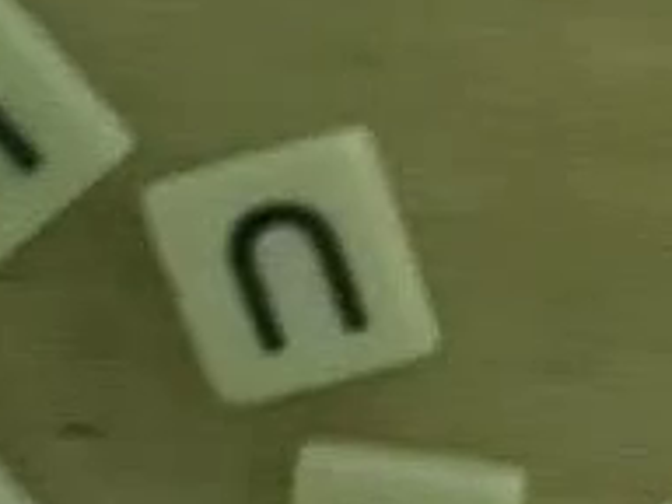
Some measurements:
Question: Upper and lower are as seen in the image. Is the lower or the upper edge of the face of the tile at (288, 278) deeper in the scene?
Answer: lower

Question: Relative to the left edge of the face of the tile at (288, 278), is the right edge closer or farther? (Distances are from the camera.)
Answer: closer

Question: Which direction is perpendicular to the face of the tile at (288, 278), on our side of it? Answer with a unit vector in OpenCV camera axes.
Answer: (-0.18, 0.25, -0.95)

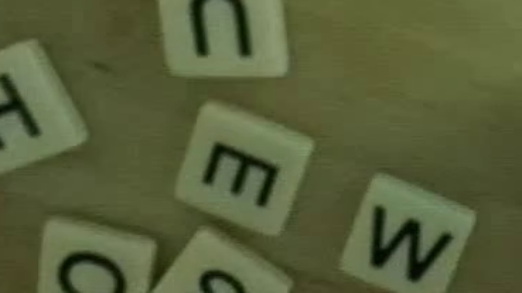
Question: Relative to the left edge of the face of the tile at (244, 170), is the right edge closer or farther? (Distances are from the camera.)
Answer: closer

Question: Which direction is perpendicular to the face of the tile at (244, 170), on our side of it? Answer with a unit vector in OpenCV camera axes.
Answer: (-0.34, 0.34, -0.88)

